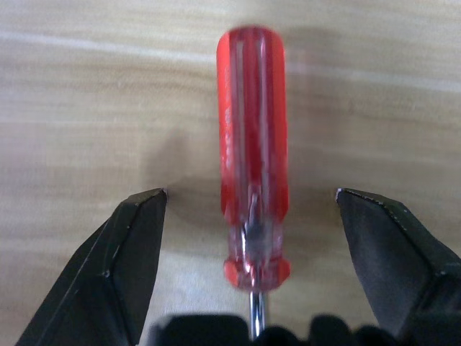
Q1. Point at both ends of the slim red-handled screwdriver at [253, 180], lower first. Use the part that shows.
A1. [254, 339] and [252, 25]

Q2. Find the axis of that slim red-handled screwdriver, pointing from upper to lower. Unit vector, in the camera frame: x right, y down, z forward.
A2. (0.01, 1.00, 0.06)

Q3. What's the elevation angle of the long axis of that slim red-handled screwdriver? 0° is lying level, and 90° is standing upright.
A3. 4 degrees

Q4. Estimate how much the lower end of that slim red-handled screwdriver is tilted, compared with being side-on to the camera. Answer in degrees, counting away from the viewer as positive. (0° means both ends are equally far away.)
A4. 6

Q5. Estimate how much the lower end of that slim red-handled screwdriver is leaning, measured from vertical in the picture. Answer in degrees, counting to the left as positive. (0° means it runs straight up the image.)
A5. 0

